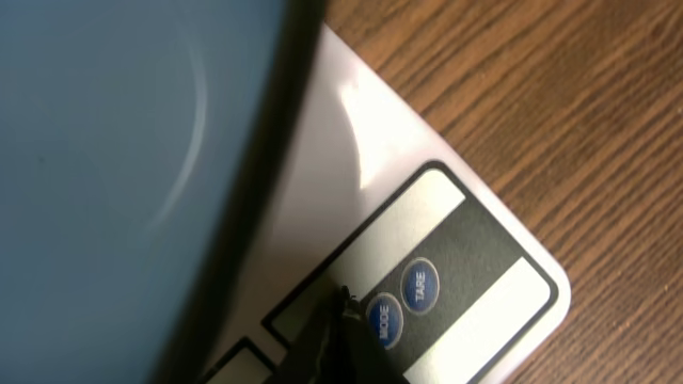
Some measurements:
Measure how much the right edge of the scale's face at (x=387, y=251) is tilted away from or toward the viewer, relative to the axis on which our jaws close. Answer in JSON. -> {"direction": "away", "degrees": 2}
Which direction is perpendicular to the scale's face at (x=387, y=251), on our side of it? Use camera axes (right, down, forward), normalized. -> (0.03, -0.03, -1.00)
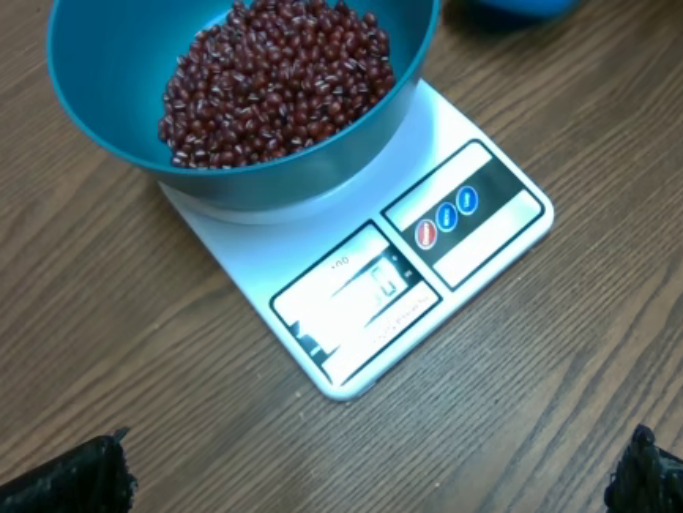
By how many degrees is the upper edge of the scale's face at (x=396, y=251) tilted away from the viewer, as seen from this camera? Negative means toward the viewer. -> 19
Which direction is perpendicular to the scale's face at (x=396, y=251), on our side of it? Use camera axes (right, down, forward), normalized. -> (-0.10, -0.32, -0.94)
